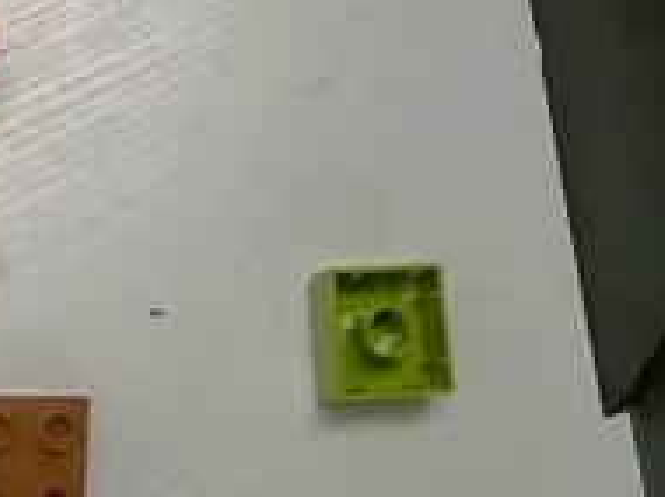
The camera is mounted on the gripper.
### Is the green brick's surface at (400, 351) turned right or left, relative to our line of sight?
Right

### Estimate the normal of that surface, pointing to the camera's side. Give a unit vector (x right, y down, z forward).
(0.25, -0.12, -0.96)

